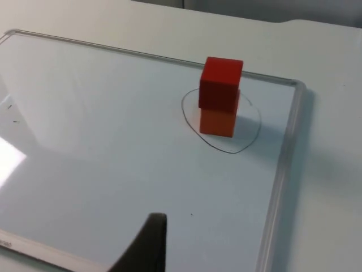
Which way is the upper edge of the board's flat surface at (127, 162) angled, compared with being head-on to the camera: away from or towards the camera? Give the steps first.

Normal (right, down, forward): [-0.02, -0.68, -0.74]
Result: away

